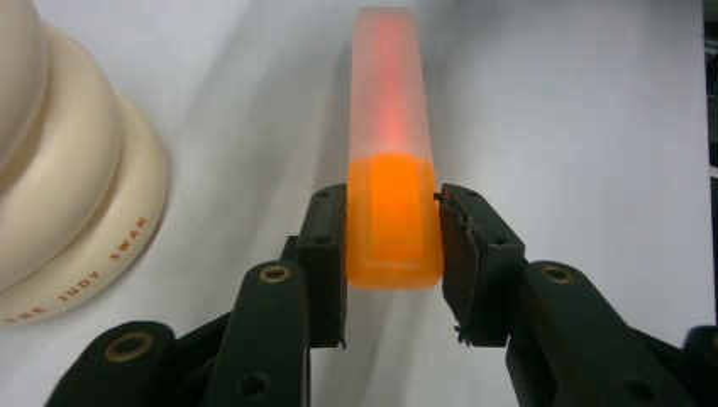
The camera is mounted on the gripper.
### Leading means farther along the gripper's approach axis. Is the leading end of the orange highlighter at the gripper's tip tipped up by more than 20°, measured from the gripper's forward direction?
Yes.

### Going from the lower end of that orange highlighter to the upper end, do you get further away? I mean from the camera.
Yes.

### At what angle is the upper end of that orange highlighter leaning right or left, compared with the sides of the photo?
Left by 3°.

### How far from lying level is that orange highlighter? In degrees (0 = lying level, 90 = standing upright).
9°.

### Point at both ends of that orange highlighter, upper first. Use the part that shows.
[382, 7] and [396, 288]

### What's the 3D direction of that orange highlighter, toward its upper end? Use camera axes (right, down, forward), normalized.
(0.00, -0.87, 0.50)

